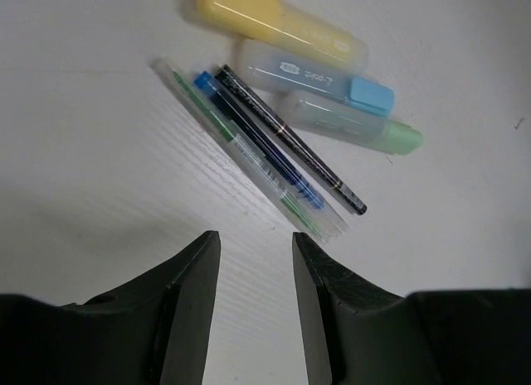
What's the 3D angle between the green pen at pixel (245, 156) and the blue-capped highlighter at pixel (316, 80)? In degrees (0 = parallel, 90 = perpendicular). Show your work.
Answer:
Ends: upper (157, 60); lower (325, 242)
Axis, lower to upper (right, down, forward): [-0.62, -0.66, -0.42]
Other ends: right (395, 102); left (238, 58)
Other axis, left to right: [0.91, 0.09, 0.42]
Result: 37 degrees
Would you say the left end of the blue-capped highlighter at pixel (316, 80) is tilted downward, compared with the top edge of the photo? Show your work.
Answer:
Ends: left (238, 58); right (395, 102)
Result: no
